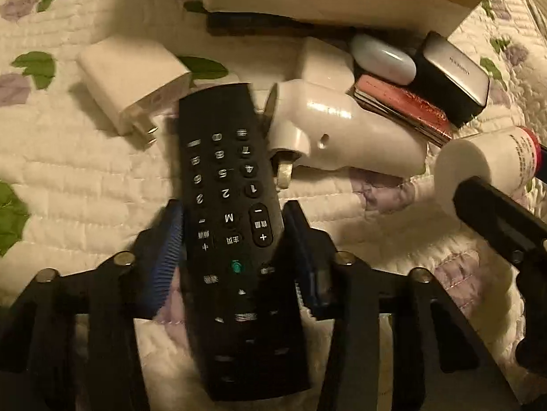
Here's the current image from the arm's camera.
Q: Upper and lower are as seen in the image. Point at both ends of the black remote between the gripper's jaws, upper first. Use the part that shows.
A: [211, 86] and [257, 400]
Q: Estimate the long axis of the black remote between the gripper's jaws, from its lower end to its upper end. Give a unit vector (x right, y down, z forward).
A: (-0.19, -0.95, 0.23)
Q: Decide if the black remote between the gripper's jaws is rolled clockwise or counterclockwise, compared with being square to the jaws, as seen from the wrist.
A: CCW
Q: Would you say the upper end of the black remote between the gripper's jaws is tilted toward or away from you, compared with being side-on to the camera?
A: Away
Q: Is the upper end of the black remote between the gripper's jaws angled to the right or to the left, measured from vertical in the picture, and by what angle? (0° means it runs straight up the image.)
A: Left by 8°
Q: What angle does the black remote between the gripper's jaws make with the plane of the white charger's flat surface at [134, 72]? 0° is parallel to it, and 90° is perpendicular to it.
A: 3°
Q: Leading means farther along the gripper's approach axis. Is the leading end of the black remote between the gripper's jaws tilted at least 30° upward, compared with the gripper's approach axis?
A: Yes
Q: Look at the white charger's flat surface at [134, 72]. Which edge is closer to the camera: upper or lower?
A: Lower
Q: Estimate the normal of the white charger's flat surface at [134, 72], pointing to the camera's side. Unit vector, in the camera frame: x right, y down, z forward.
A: (0.40, -0.24, -0.88)
